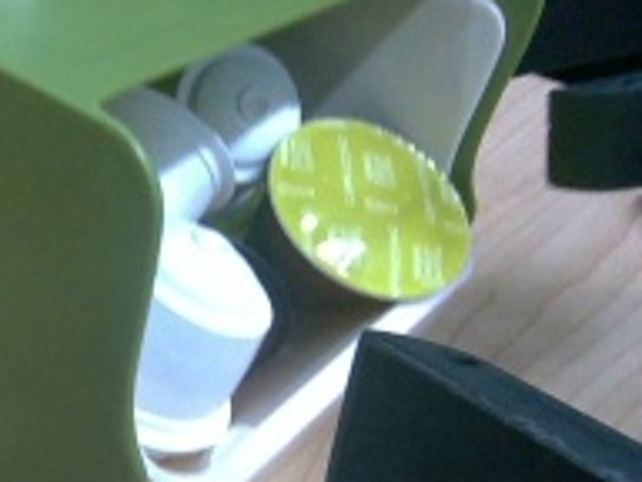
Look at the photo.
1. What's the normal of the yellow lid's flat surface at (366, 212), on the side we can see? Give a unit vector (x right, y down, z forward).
(0.55, -0.46, -0.70)
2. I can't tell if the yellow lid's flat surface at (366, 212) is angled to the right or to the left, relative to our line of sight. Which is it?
To the right
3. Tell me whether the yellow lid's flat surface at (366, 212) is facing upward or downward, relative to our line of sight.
Upward
